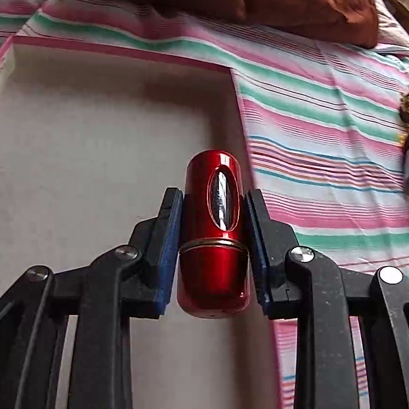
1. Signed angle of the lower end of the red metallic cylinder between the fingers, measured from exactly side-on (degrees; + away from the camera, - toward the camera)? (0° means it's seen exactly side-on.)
-28
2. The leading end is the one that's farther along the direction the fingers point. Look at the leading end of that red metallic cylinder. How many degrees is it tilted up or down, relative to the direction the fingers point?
up by 27 degrees
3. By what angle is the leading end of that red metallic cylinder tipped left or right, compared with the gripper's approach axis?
right by 1 degree
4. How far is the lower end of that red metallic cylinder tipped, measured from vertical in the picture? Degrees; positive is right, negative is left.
-1
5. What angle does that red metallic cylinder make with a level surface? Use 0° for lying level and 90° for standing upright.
7 degrees
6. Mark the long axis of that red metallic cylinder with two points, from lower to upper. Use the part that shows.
(211, 317) and (214, 149)
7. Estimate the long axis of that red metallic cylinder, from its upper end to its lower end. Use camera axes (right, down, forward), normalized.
(-0.03, 0.85, -0.52)
